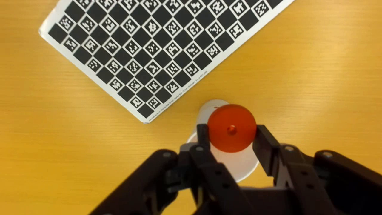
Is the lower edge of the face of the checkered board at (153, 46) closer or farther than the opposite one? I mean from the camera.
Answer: Farther
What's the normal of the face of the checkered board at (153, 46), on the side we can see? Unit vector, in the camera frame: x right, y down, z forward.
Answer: x=-0.01, y=0.45, z=-0.89
